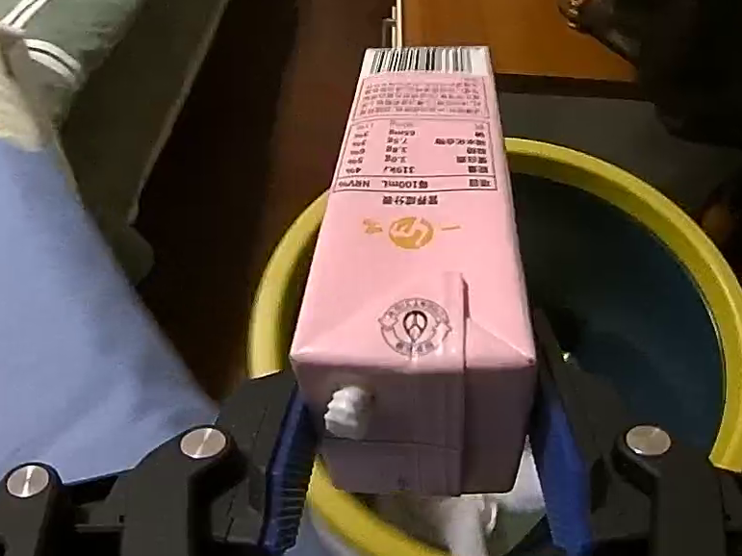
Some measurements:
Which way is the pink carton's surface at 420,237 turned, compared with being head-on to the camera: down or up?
Up
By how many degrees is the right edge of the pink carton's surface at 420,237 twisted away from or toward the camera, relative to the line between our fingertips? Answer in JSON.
{"direction": "away", "degrees": 2}
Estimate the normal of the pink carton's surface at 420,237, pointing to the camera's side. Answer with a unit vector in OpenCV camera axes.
(-0.01, -0.64, -0.77)
